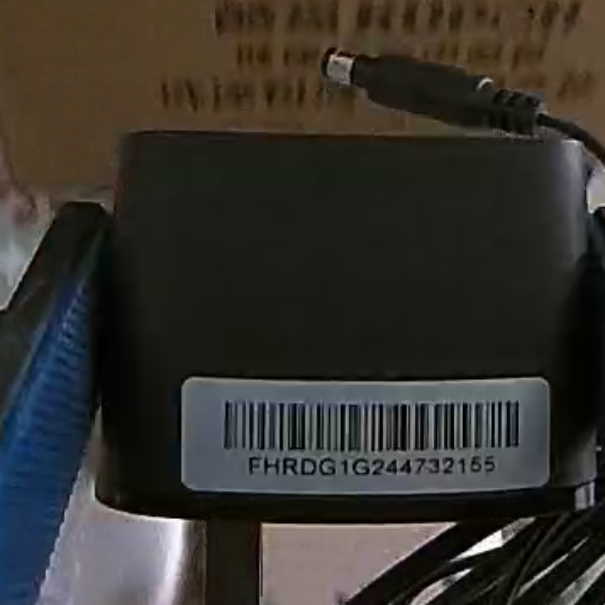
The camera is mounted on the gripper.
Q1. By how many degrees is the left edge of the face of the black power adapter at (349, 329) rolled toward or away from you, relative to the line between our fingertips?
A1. 1 deg toward me.

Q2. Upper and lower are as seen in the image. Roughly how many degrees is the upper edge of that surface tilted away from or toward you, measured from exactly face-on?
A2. 4 deg away from me.

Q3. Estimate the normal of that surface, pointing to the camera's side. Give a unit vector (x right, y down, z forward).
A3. x=-0.01, y=-0.10, z=-0.99

